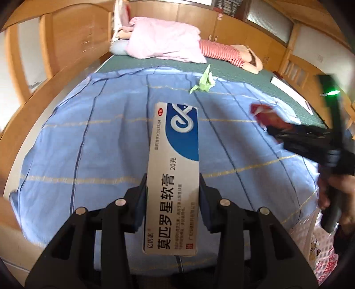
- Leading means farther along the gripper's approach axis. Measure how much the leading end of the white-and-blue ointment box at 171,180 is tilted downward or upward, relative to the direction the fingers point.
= Up by 52°
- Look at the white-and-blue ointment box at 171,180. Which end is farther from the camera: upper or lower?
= Upper
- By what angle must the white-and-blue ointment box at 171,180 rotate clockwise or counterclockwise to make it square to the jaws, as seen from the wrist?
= Turn it CCW by 1°
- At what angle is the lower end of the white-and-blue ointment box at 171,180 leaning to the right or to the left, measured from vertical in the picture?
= Left by 1°
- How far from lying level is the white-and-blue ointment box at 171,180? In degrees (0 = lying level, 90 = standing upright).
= 17°
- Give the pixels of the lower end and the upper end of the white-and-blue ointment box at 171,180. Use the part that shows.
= 170,255 and 173,102
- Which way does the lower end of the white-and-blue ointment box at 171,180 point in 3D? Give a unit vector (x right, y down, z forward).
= (0.00, 0.93, -0.38)
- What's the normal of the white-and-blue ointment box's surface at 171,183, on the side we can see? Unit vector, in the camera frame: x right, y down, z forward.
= (0.13, -0.38, -0.92)
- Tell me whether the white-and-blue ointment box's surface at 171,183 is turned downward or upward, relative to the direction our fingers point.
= Up
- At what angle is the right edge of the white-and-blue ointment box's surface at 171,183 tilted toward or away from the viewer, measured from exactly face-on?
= Away by 5°
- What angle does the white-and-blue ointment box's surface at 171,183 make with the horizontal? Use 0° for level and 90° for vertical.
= 17°
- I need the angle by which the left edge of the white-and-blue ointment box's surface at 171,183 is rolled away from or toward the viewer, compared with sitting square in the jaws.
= Toward by 5°
